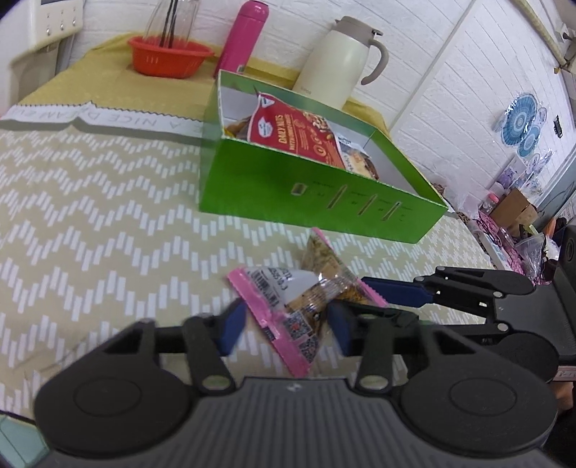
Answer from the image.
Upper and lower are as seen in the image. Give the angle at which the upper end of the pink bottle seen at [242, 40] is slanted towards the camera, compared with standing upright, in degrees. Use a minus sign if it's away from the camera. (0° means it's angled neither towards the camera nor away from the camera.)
-3

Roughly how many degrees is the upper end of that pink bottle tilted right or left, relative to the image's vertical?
right by 24°

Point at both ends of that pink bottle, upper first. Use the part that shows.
[260, 1] and [225, 80]

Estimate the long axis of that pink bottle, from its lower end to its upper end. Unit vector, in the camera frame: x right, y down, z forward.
[0.39, -0.71, -0.59]

